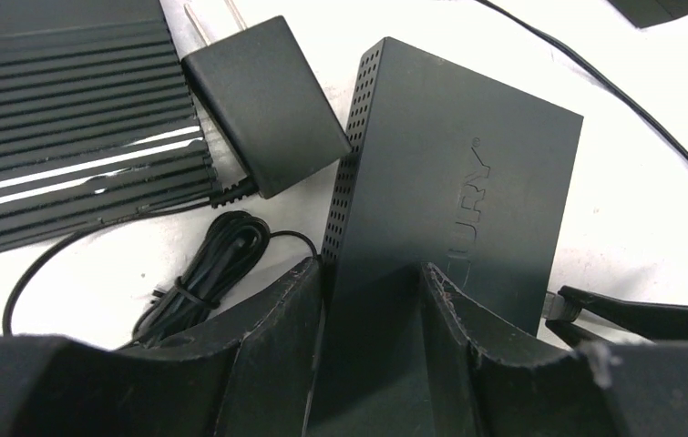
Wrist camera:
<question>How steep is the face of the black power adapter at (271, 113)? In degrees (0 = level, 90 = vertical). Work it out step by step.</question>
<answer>Normal (right, down, forward): x=0.29, y=0.09, z=-0.95
Up: x=0.29, y=0.10, z=-0.95
Result: 1 degree</answer>
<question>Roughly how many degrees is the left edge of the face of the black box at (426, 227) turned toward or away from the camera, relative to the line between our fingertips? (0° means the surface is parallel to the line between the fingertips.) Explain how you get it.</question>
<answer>Normal (right, down, forward): x=0.29, y=0.08, z=-0.95
Line between the fingertips: x=0.99, y=0.01, z=-0.11
Result: 23 degrees toward the camera</answer>
